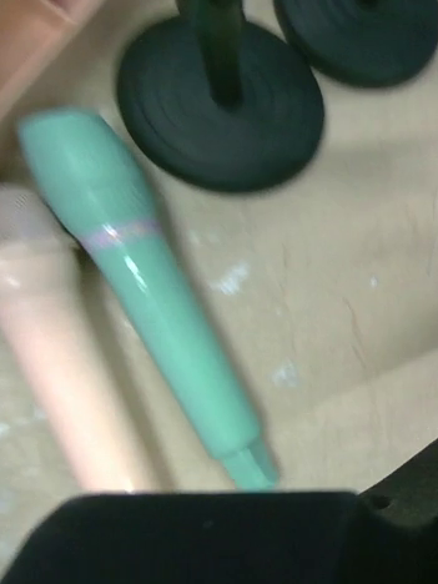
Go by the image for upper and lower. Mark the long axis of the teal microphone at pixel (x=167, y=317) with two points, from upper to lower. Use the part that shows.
(x=49, y=111) and (x=265, y=490)
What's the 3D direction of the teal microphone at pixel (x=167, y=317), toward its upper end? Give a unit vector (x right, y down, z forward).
x=-0.42, y=-0.91, z=-0.01
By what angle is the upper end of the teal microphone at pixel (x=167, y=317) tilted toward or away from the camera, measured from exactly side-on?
Toward by 1°
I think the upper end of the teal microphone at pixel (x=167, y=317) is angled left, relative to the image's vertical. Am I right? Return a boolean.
True
